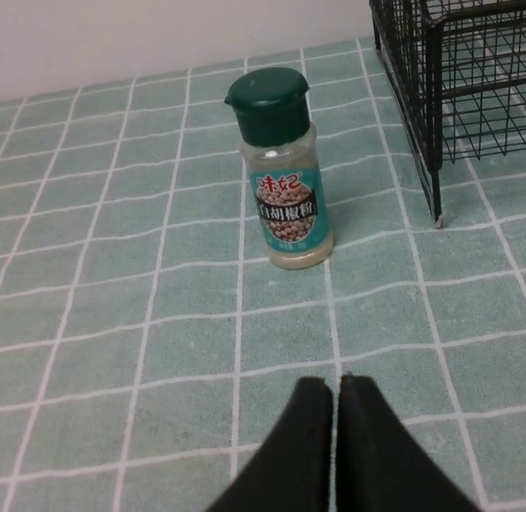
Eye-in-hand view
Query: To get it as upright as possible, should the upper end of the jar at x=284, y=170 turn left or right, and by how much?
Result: Turn it 1° right
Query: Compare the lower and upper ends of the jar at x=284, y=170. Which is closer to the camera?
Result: Upper
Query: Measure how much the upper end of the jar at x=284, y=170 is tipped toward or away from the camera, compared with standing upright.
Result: 1° away
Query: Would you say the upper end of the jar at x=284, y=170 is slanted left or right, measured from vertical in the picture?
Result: Left
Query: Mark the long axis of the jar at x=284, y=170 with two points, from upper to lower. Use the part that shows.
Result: x=262, y=68 and x=306, y=267
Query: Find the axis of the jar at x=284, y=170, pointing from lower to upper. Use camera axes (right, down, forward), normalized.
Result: [-0.21, -0.75, -0.63]
